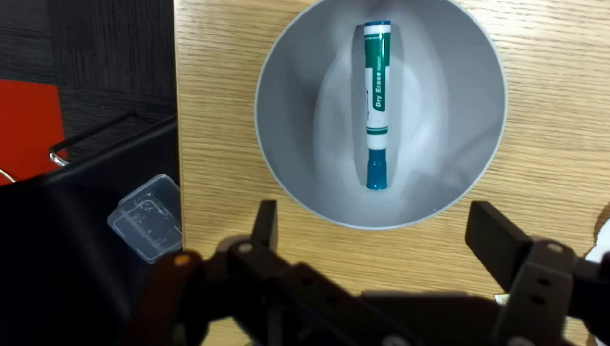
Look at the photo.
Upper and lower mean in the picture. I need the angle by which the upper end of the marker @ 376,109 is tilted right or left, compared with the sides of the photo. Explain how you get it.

Ends: upper 376,21; lower 376,190
Result: 0 deg.

